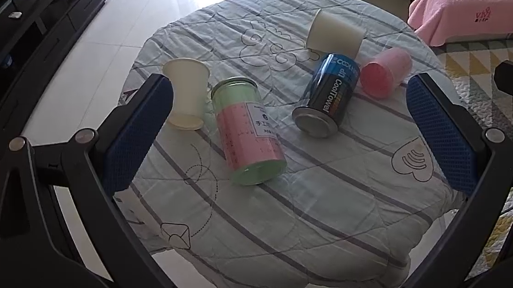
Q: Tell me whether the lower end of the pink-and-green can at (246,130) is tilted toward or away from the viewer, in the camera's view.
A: toward
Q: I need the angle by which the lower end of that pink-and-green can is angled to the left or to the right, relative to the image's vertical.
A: 18° right
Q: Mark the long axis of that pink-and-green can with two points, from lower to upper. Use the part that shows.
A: (264,182) and (230,77)
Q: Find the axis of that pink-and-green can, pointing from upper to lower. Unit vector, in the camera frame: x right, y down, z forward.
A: (0.27, 0.87, -0.42)
